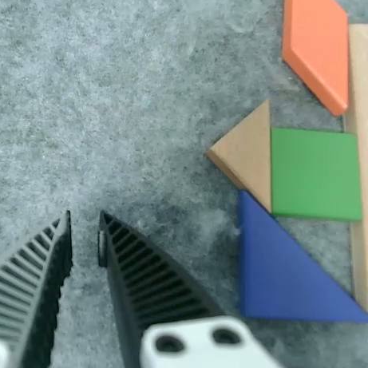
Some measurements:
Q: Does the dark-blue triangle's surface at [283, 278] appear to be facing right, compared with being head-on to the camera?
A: Yep.
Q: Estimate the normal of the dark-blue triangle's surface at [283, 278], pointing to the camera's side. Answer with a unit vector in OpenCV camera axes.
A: x=0.19, y=-0.19, z=-0.96
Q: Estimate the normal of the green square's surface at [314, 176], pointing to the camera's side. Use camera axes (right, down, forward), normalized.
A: x=0.18, y=-0.19, z=-0.96
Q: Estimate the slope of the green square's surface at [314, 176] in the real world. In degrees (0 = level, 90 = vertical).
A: 0 degrees.
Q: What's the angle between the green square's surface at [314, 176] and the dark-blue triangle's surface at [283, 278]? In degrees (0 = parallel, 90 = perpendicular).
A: 1 degree.
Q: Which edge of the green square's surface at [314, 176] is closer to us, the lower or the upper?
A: The lower edge.
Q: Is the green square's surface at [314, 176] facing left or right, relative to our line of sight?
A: Right.
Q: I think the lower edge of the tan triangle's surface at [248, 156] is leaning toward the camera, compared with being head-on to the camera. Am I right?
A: Yep.
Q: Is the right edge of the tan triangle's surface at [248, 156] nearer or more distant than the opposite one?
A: More distant.
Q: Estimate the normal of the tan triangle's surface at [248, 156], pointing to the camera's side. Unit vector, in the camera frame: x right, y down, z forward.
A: x=0.19, y=-0.22, z=-0.96
